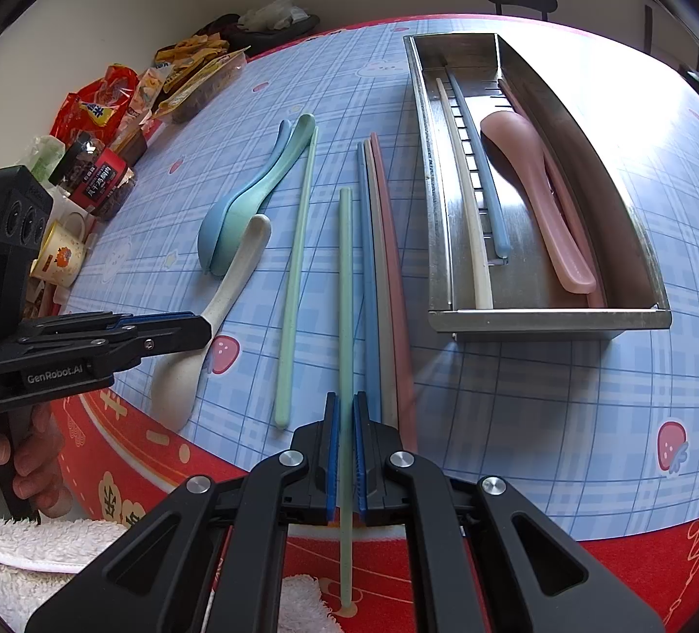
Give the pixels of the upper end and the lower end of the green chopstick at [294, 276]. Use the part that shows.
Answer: [317, 126] and [281, 428]
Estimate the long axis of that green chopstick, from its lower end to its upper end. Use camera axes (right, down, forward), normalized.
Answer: x=0.03, y=-0.93, z=0.36
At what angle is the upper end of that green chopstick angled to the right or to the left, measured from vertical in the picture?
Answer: 7° right
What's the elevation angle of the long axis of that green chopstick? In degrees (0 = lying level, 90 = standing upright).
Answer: 0°
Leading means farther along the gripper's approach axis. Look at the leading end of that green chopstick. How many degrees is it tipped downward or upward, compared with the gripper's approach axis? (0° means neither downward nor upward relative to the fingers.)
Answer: 56° up
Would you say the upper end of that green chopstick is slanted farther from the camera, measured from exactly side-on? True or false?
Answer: true
